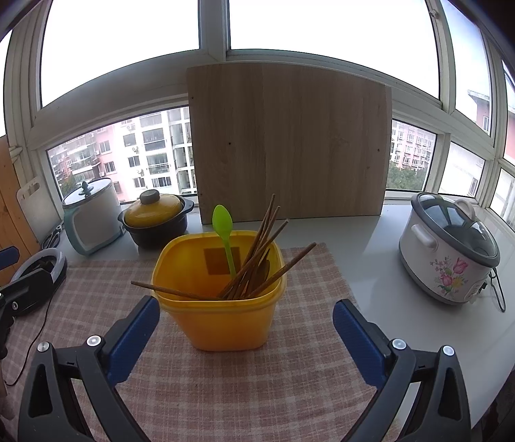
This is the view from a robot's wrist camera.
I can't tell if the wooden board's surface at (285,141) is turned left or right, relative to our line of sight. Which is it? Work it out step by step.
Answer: Normal (right, down, forward): (0.12, 0.42, -0.90)
Result: Right
